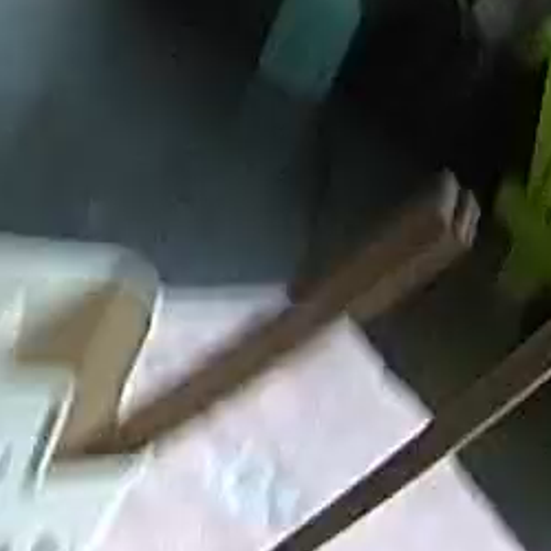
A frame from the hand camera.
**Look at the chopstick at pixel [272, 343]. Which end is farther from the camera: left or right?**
left

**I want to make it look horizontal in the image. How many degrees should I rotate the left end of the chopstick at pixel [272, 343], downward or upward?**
turn it 33° up

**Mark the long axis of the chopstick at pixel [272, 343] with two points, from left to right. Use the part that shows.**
[62, 472] and [474, 205]

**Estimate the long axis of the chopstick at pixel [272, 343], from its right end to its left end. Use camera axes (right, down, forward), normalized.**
(-0.73, 0.49, 0.48)

